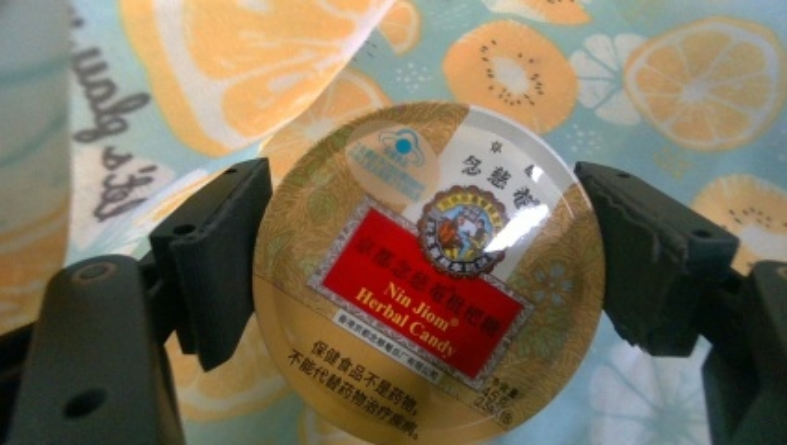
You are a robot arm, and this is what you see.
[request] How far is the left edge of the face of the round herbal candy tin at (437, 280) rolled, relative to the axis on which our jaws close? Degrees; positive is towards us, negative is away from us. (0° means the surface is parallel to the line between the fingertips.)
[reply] 2
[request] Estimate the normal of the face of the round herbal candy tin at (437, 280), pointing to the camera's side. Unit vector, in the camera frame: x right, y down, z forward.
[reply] [0.04, 0.05, -1.00]
